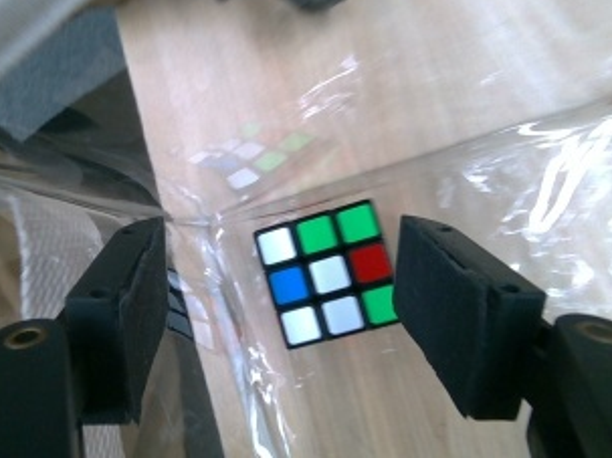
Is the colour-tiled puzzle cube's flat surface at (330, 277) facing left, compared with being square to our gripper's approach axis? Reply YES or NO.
YES

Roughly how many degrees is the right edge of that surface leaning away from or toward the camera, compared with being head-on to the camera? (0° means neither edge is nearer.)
1° toward

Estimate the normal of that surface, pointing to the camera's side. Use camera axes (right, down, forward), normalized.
x=-0.06, y=-0.04, z=-1.00

